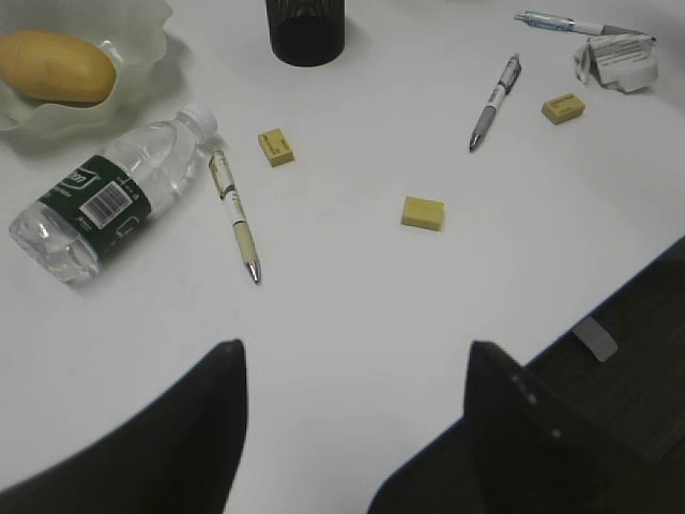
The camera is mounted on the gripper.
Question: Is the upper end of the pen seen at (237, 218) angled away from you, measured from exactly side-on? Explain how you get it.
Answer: Ends: upper (214, 151); lower (259, 283)
Axis, lower to upper (right, down, forward): [-0.36, -0.78, 0.52]
Result: Yes.

